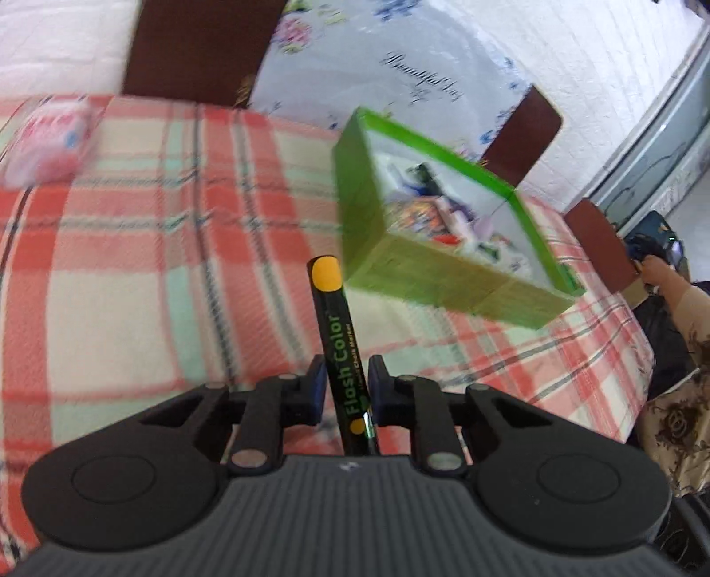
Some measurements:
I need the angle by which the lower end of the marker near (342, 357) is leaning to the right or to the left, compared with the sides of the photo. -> right by 12 degrees
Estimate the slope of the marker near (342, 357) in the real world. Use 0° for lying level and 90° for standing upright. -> 21 degrees
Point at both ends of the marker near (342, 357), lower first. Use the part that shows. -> (363, 457) and (322, 255)
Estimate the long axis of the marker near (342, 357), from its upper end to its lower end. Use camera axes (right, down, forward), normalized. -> [0.20, 0.97, -0.16]
